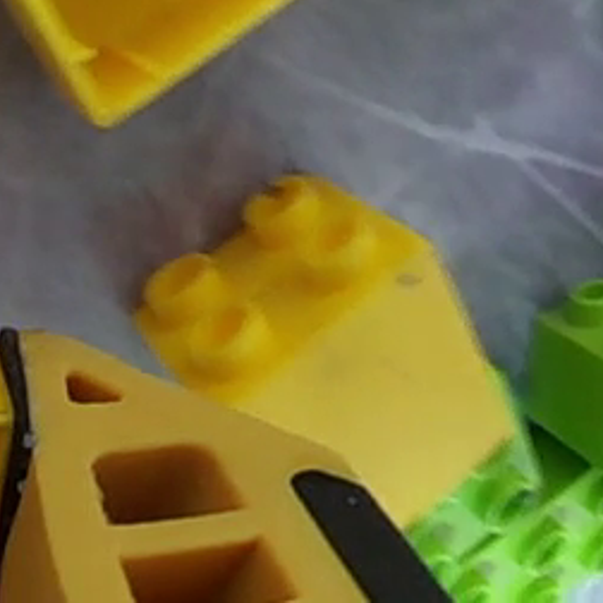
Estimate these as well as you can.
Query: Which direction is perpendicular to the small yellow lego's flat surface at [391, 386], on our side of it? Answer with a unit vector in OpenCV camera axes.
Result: [0.44, 0.34, -0.83]
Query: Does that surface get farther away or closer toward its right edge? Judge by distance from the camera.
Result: Farther away
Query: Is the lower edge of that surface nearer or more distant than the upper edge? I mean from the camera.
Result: More distant
